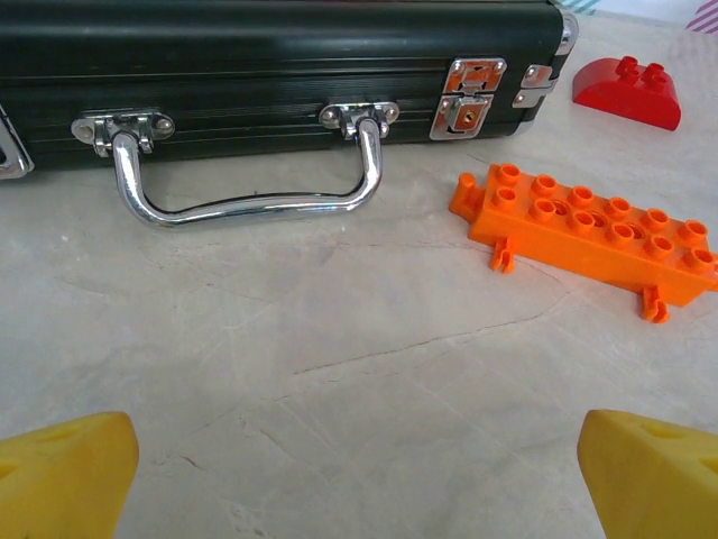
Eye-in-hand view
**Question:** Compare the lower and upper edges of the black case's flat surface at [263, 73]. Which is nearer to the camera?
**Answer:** Upper.

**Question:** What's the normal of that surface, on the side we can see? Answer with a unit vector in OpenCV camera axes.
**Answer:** [0.28, 0.72, -0.63]

